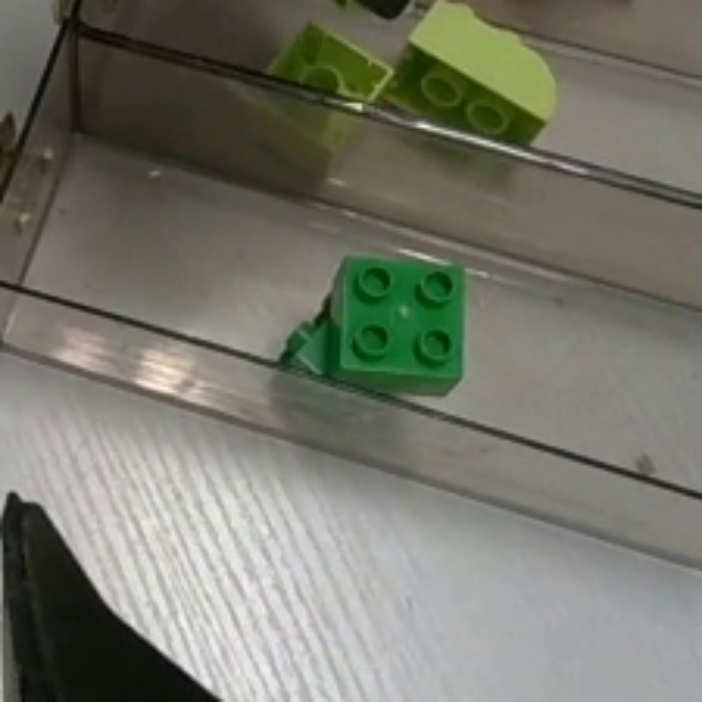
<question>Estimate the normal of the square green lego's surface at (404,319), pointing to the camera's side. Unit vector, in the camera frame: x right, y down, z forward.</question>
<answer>[0.17, -0.31, -0.93]</answer>
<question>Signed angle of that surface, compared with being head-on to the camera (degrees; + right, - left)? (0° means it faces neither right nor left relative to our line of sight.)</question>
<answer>13</answer>
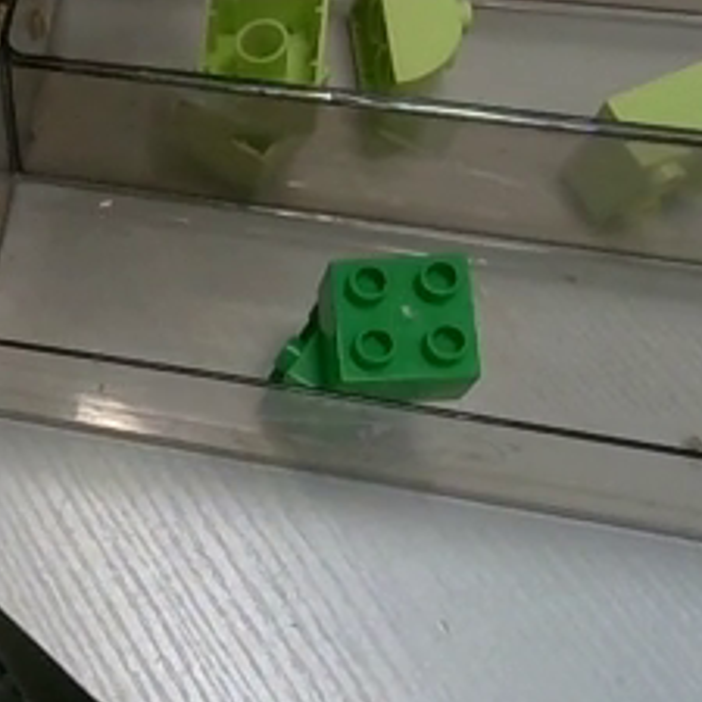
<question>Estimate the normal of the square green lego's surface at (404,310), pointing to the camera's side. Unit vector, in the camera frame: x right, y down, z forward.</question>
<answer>[0.15, -0.32, -0.94]</answer>
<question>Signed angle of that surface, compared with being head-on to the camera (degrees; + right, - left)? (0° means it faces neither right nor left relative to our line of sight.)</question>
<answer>11</answer>
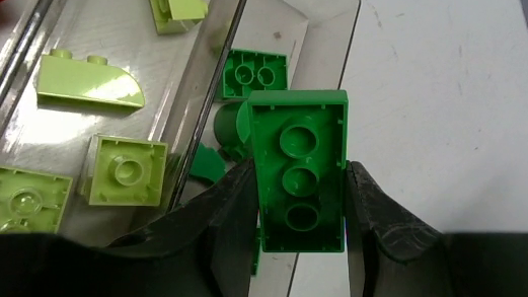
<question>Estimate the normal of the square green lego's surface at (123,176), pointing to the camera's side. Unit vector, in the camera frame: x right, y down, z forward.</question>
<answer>[0.48, -0.02, -0.88]</answer>
